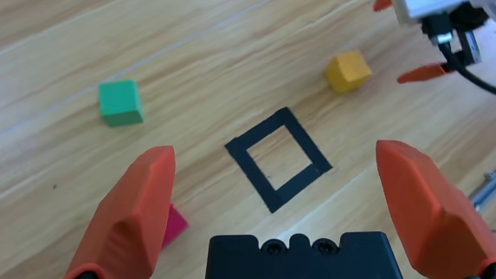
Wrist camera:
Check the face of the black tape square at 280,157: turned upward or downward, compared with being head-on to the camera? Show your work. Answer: Normal (right, down, forward): (0.14, -0.31, -0.94)
Result: Up
